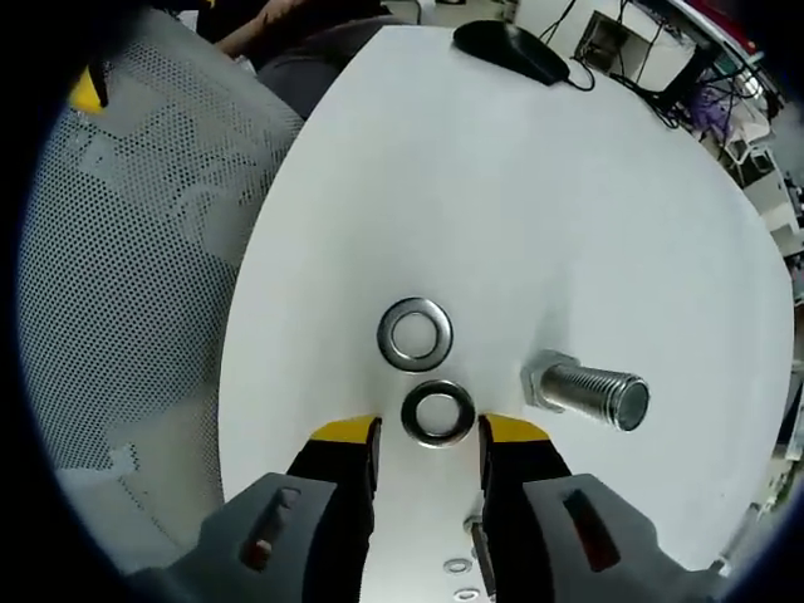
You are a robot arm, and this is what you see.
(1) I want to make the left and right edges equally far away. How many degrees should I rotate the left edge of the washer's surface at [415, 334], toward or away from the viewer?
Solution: Turn it 2 deg toward the viewer.
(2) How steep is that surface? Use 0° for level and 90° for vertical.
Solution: 0 deg.
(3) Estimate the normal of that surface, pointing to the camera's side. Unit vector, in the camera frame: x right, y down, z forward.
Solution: (-0.09, -0.12, -0.99)
